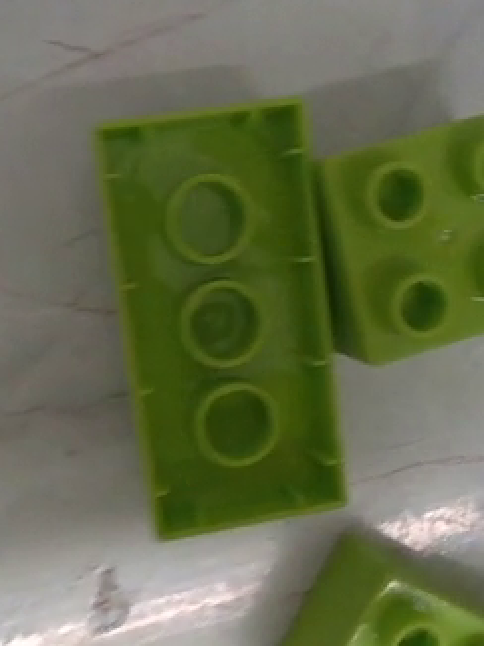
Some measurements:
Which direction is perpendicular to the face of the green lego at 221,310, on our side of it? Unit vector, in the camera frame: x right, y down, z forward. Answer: [0.17, 0.08, -0.98]
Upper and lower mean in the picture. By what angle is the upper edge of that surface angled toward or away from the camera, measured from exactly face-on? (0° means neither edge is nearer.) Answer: toward the camera by 4°
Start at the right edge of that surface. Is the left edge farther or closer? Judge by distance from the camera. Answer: closer
